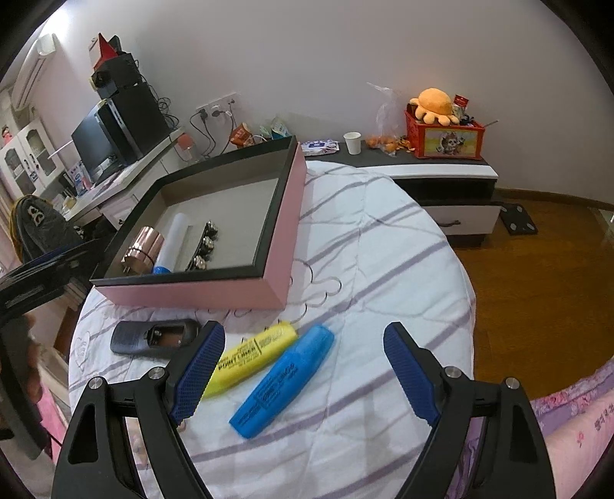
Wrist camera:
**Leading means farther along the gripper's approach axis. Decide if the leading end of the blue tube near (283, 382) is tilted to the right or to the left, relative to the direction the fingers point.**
Right.

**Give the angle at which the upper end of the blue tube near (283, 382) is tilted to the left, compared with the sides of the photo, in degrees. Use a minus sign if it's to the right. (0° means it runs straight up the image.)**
-40

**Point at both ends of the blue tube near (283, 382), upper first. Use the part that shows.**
(326, 328) and (238, 433)

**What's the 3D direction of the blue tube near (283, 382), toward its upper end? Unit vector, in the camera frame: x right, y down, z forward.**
[0.60, -0.69, 0.40]

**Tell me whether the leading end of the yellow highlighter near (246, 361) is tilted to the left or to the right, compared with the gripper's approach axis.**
Right.

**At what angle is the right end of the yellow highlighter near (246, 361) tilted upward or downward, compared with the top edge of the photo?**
Up by 36°.

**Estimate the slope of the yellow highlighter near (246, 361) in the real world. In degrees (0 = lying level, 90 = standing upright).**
1°.

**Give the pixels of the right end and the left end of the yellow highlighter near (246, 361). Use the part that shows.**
(292, 326) and (199, 394)

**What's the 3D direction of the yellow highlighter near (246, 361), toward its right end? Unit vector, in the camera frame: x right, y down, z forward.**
[0.78, -0.57, 0.27]

